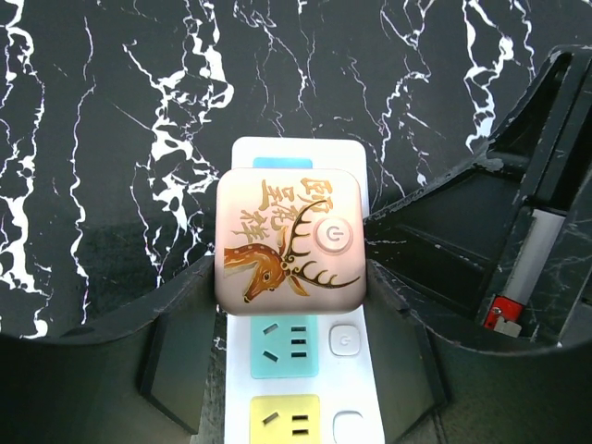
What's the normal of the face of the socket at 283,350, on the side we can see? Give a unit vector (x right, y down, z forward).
(0.16, -0.17, -0.97)
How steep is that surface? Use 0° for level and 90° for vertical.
9 degrees
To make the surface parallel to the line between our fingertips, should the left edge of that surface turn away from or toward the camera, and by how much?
turn it 9 degrees away from the camera
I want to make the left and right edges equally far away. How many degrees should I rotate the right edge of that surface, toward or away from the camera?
turn it 8 degrees toward the camera
